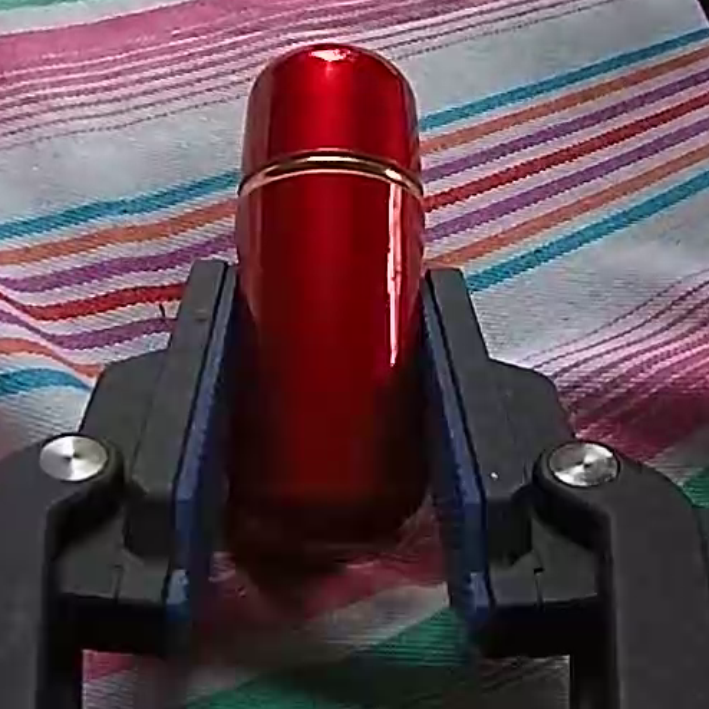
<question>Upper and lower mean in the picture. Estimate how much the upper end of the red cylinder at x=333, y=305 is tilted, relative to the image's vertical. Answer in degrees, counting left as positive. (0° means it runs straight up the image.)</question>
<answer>-2</answer>
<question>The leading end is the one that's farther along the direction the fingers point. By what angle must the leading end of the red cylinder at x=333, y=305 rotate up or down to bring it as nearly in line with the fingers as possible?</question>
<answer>Turn it down by 39 degrees.</answer>
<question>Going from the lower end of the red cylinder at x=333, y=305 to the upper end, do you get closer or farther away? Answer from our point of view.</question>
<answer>Farther away.</answer>
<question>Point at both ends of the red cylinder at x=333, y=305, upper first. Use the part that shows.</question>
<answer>x=341, y=46 and x=324, y=562</answer>
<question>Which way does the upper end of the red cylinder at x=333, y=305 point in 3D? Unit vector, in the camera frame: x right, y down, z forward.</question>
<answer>x=0.02, y=-0.96, z=0.29</answer>
